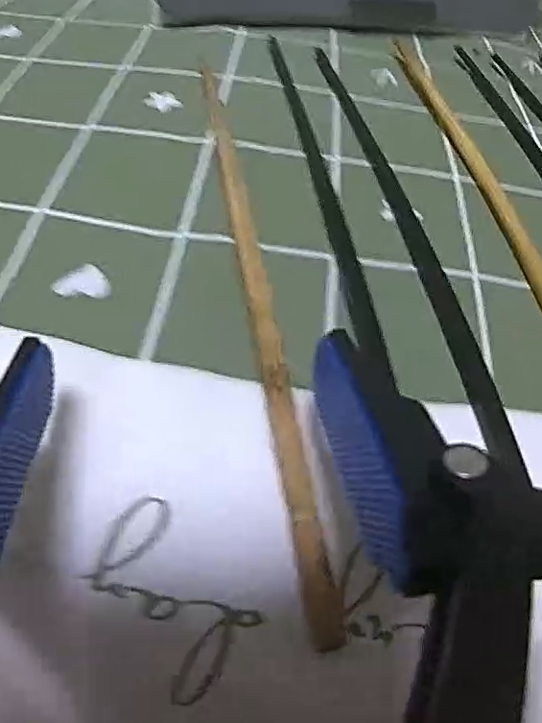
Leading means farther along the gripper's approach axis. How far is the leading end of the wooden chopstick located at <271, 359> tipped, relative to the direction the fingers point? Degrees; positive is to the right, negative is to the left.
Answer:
-5
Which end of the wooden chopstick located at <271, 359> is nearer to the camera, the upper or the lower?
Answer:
Lower.
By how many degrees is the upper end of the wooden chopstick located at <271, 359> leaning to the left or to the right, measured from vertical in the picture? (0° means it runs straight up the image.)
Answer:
12° left.
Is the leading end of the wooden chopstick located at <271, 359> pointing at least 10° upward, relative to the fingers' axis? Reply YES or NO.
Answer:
YES
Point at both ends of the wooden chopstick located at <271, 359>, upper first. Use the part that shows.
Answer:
<204, 65> and <326, 651>
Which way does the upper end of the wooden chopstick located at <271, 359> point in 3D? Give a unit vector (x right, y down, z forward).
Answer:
x=-0.18, y=-0.83, z=0.52
